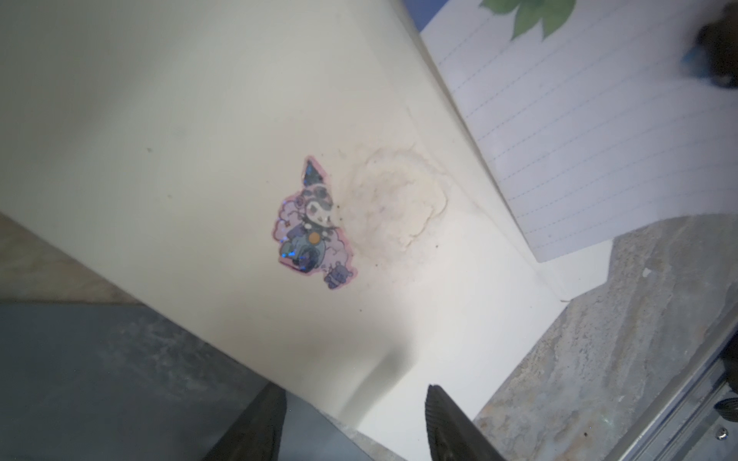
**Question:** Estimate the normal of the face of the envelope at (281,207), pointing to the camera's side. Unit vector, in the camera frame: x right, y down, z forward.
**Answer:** [0.31, 0.19, -0.93]

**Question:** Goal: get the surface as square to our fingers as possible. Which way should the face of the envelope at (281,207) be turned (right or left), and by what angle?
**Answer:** turn it 15 degrees left

